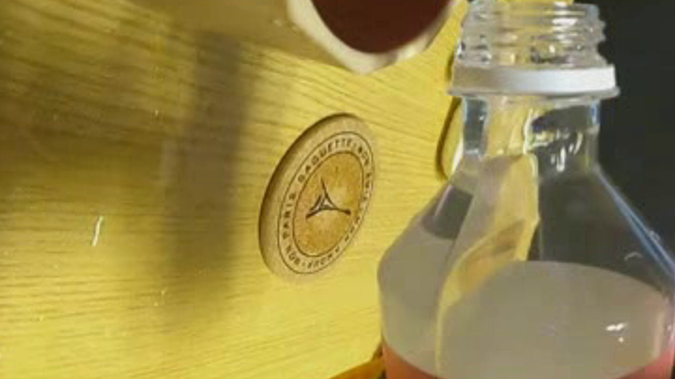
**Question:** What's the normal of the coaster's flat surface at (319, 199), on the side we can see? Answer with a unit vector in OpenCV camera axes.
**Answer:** [0.76, 0.23, -0.60]

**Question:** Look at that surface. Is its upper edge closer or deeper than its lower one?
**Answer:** closer

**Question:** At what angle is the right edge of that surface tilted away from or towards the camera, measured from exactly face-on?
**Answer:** away from the camera by 50 degrees

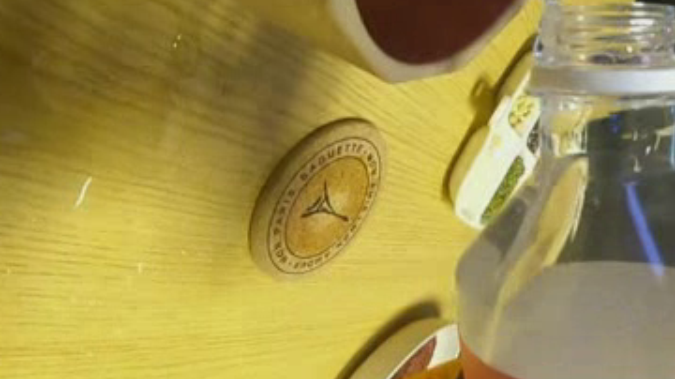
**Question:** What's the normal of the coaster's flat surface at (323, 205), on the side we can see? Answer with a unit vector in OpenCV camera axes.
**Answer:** [0.72, 0.33, -0.61]

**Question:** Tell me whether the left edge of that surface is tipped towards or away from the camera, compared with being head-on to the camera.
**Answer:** towards the camera

